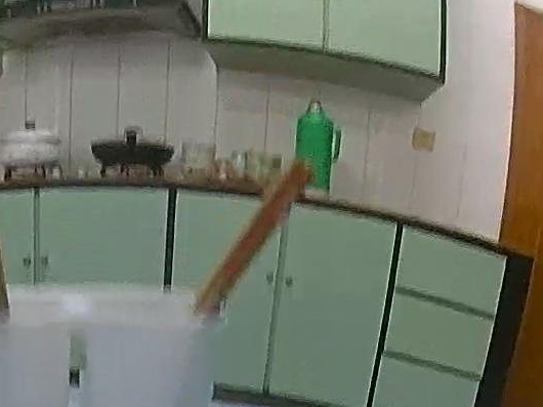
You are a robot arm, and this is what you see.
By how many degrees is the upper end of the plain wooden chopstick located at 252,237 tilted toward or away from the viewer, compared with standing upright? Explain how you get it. Ends: upper 307,162; lower 199,314
Axis, lower to upper (right, down, forward): (0.54, -0.81, -0.21)
Up: (0.12, -0.99, 0.02)
Result: 16° toward
